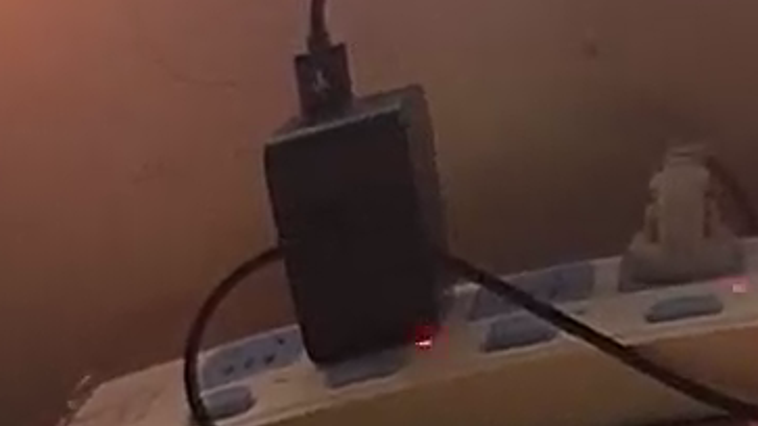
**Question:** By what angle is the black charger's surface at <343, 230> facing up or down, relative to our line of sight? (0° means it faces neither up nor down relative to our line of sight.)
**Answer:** 14° down

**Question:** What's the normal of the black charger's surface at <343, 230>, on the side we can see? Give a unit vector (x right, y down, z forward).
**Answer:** (0.02, 0.23, -0.97)

